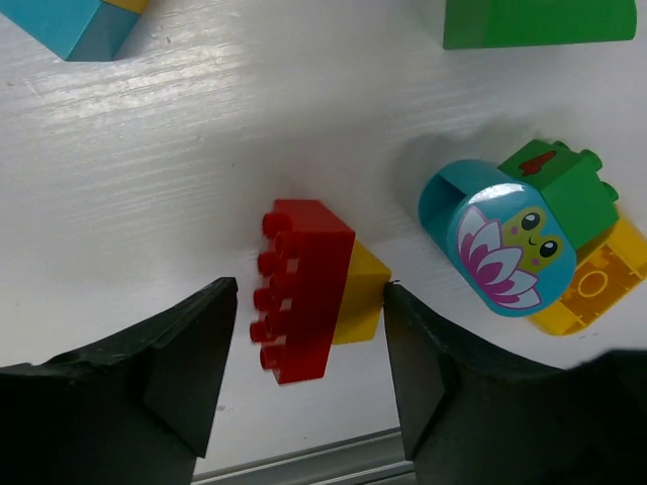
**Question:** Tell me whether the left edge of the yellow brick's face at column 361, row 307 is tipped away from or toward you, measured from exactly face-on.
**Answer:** toward

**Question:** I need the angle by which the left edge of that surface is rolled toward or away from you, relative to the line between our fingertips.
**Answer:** toward by 18 degrees

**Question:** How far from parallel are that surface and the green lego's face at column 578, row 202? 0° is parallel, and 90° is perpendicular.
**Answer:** 11 degrees

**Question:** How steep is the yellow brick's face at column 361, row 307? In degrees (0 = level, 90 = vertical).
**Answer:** 12 degrees

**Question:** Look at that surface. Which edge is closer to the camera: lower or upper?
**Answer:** upper

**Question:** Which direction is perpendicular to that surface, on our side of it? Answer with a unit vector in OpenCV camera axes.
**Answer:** x=0.29, y=0.41, z=-0.86

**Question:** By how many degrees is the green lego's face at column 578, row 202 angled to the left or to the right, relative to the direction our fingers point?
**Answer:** right by 8 degrees

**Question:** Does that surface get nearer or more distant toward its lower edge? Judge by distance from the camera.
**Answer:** more distant

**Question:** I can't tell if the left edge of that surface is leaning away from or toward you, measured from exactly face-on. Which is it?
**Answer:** toward

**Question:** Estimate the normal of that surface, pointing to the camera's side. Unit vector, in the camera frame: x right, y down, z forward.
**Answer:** x=0.11, y=0.39, z=-0.91

